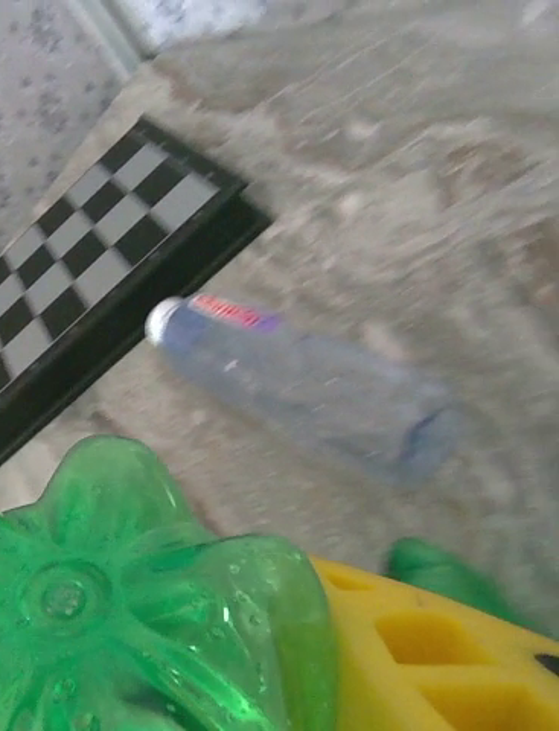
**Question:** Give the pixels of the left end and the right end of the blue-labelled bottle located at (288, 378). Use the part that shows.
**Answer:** (150, 313) and (450, 454)

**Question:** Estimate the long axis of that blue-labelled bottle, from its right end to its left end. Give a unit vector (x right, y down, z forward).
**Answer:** (-0.78, -0.38, 0.50)

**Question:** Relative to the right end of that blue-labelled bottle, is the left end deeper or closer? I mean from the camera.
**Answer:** deeper

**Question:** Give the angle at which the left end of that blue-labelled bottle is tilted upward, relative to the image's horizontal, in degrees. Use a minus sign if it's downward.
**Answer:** 25

